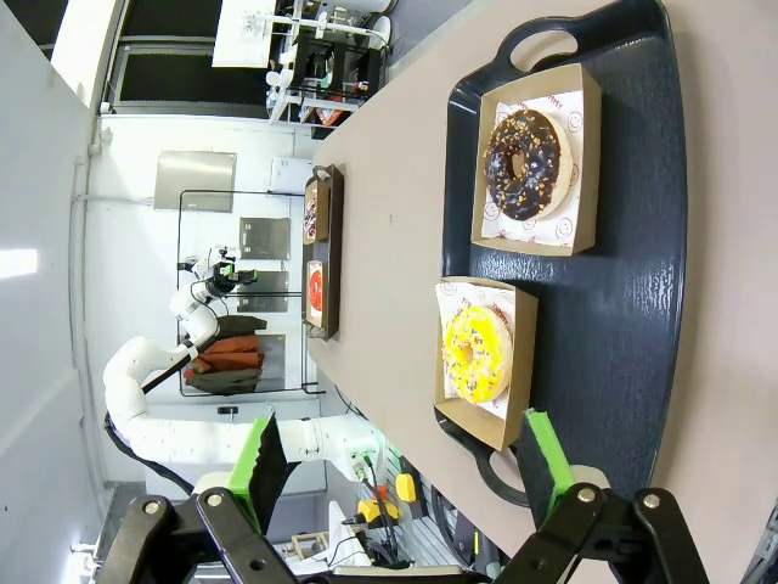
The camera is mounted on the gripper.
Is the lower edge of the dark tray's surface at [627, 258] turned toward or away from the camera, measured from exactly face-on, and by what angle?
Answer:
4 degrees toward
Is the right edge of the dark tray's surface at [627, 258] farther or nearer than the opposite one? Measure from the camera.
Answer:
Nearer
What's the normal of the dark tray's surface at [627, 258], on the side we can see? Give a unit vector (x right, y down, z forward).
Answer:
[-0.91, 0.00, -0.41]
